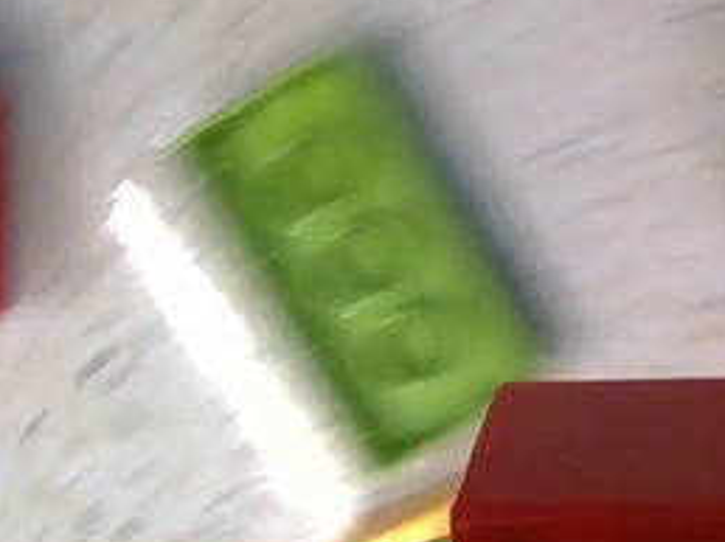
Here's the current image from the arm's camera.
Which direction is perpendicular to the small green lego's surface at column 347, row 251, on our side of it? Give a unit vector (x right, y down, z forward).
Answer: [-0.26, 0.09, -0.96]
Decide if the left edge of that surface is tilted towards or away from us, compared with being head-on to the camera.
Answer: away from us
